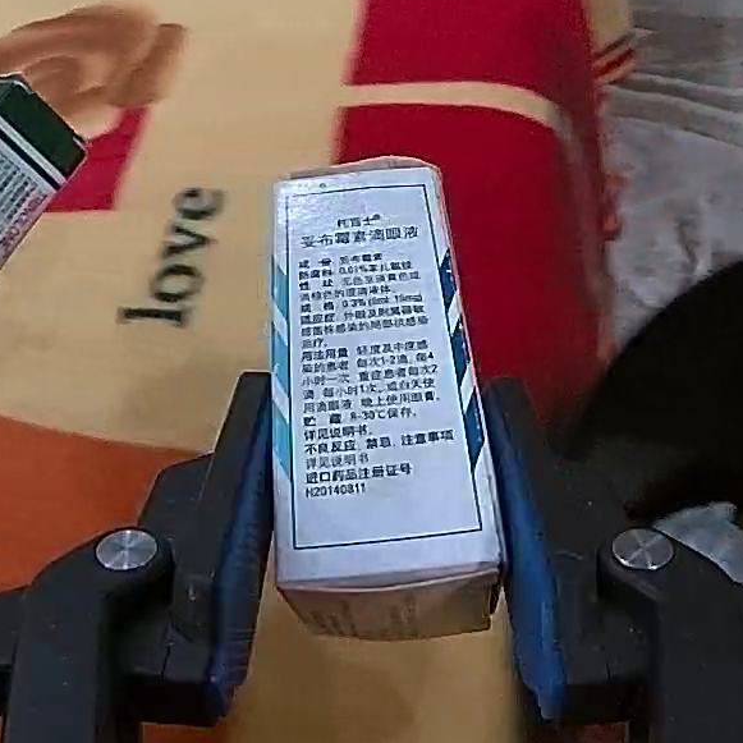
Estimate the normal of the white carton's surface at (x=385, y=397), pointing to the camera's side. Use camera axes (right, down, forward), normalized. [-0.09, -0.50, -0.86]
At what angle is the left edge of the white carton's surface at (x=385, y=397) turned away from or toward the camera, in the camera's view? 5 degrees away from the camera.
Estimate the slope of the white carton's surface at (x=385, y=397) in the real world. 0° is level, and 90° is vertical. 7 degrees.
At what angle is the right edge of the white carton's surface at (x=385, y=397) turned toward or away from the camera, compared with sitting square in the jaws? 6 degrees toward the camera.
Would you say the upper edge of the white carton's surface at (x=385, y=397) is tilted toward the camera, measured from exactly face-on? No.
